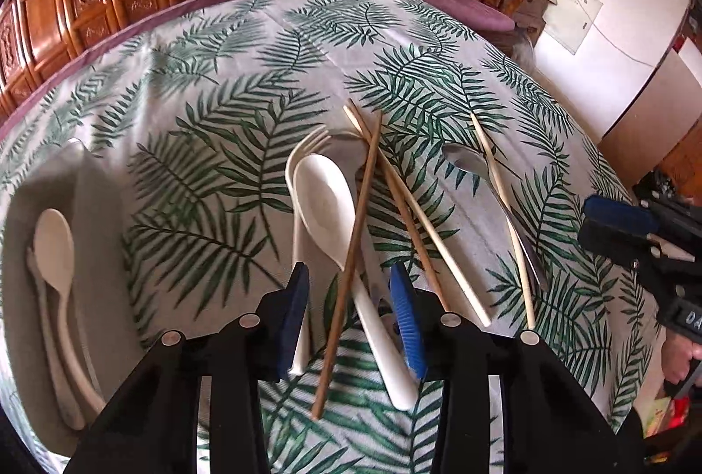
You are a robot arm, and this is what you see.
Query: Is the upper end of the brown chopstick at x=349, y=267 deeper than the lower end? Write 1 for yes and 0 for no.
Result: 1
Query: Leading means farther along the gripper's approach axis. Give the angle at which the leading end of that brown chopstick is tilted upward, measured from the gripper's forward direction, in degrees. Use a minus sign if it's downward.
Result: 45
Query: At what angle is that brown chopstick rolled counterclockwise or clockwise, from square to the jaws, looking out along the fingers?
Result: CW by 16°
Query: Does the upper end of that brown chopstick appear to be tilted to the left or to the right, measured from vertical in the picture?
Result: Right
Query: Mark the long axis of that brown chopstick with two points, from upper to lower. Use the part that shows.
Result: x=380, y=112 and x=315, y=419
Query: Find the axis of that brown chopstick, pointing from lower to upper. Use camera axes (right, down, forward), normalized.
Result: x=0.19, y=-0.90, z=0.38
